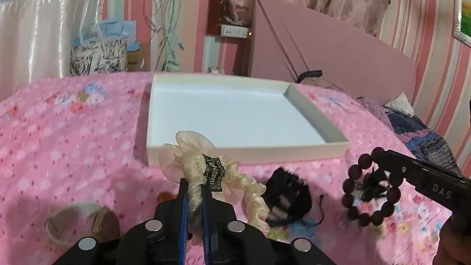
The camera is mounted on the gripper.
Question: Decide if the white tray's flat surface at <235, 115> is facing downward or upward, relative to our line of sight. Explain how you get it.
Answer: Normal (right, down, forward): x=0.20, y=-0.80, z=-0.56
Result: Upward.

